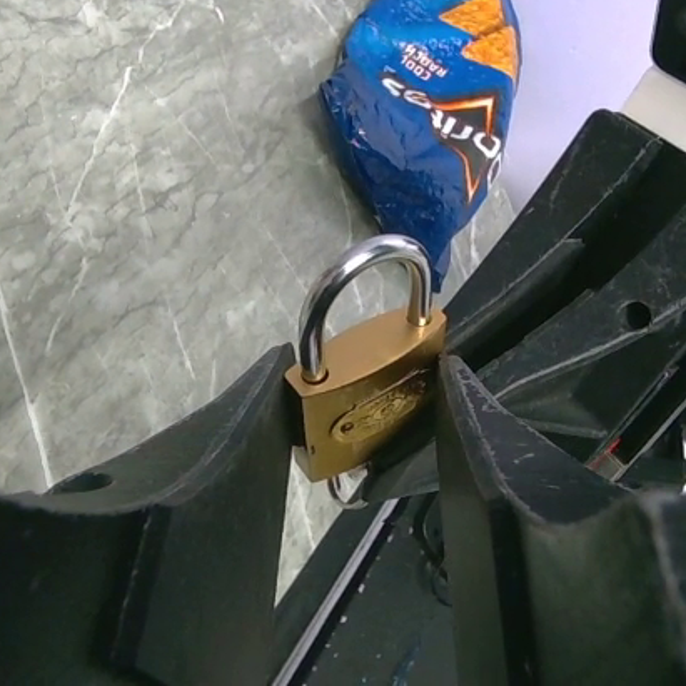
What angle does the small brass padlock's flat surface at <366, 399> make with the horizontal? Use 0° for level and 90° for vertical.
42°
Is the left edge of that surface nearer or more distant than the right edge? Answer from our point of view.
nearer
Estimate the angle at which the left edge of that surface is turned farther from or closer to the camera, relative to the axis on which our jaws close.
closer by 37°
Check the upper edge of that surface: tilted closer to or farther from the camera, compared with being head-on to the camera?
closer
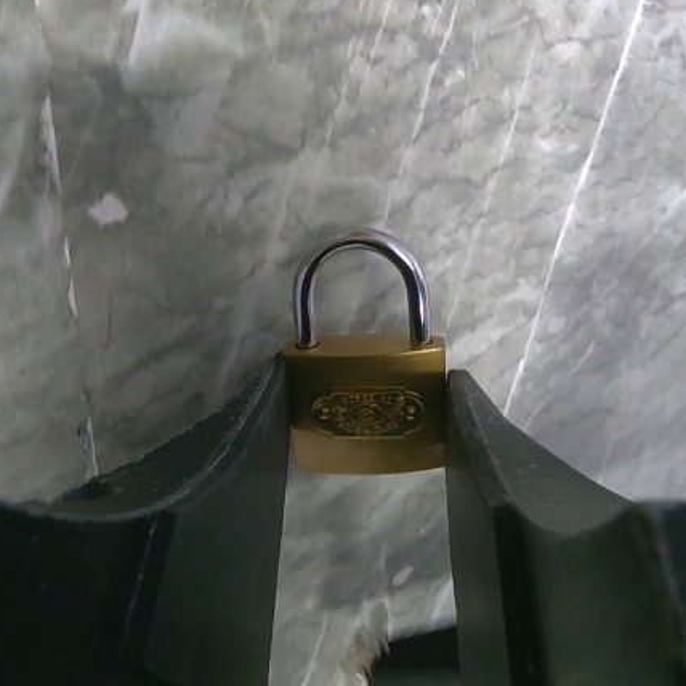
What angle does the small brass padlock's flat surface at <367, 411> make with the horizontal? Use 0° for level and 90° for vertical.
37°
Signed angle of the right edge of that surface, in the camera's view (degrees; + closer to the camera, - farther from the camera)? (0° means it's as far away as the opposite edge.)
1
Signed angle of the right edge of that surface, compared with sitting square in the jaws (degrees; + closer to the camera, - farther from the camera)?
-3
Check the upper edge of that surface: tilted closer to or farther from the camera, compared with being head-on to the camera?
closer
